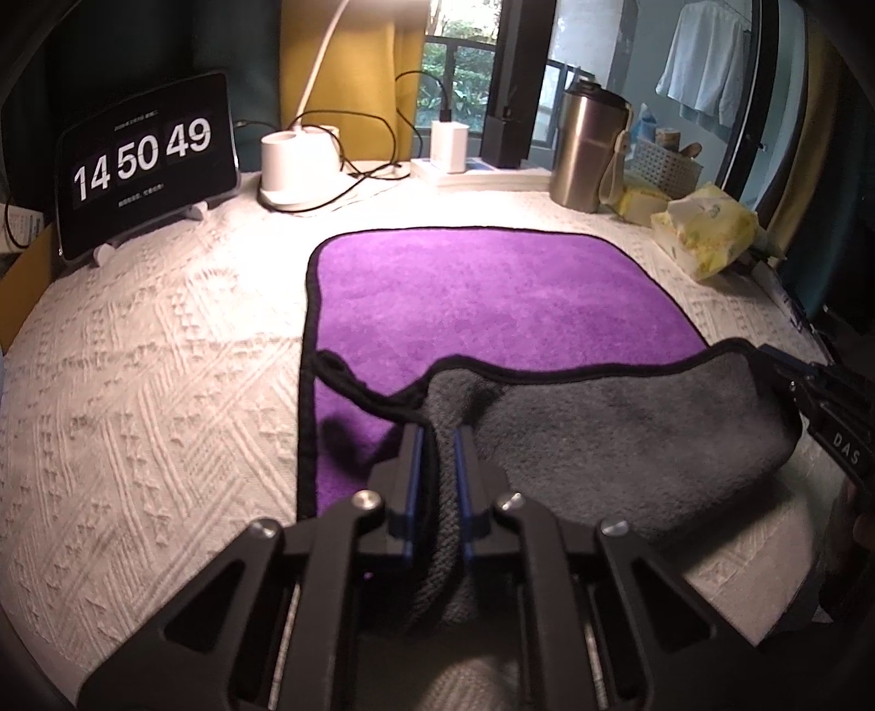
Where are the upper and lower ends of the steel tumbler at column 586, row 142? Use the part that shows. column 604, row 77 and column 566, row 208
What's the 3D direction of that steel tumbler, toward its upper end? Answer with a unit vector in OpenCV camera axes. (0.11, -0.65, -0.75)
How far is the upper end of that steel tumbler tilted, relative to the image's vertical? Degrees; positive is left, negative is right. -16
